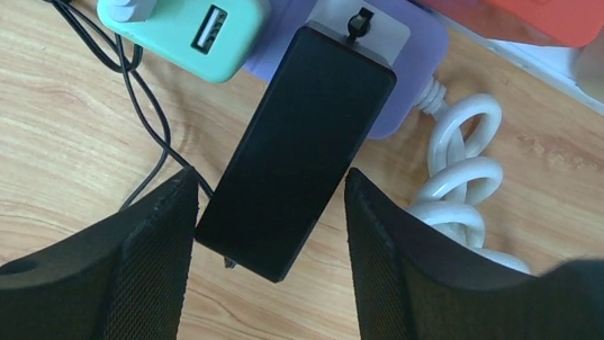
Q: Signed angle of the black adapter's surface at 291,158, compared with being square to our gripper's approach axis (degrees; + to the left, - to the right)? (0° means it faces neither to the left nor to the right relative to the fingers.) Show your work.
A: Normal (right, down, forward): (-0.04, 0.30, -0.95)
Fingers: (-0.01, -0.83, 0.55)
Result: 4
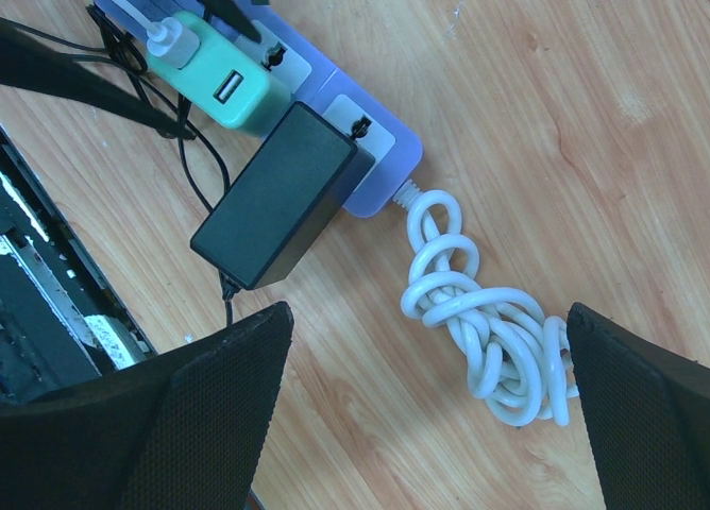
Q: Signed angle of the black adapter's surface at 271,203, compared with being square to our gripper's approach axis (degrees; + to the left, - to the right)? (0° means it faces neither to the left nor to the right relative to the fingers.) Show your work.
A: Normal (right, down, forward): (-0.14, 0.11, -0.98)
Fingers: (0.13, -0.77, 0.63)
Result: -5
